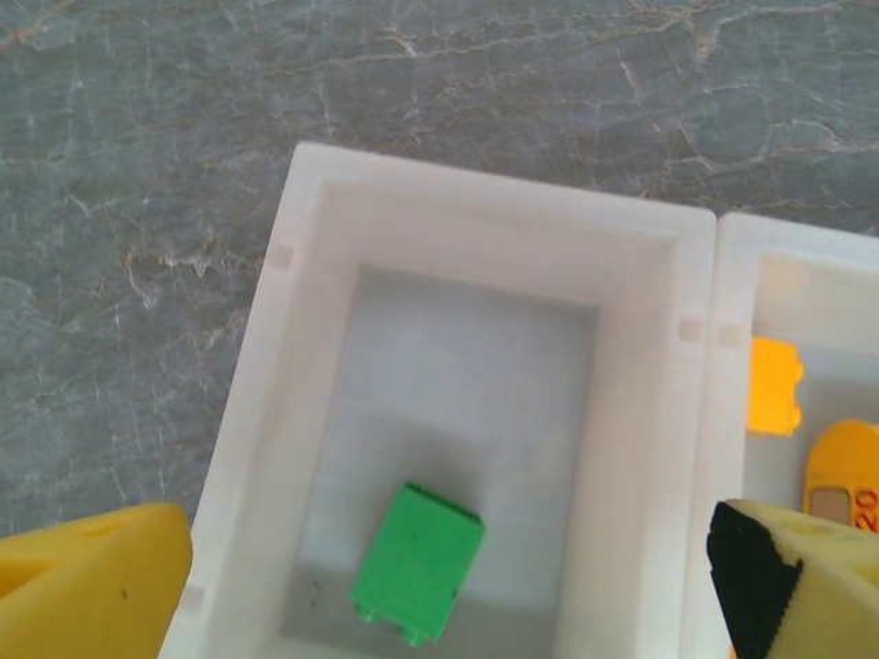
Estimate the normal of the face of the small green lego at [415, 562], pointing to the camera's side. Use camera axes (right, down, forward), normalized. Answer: [-0.02, -0.27, -0.96]
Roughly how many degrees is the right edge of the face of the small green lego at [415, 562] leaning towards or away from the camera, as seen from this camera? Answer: 4 degrees towards the camera
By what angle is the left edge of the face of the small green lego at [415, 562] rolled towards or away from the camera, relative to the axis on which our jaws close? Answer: 0 degrees
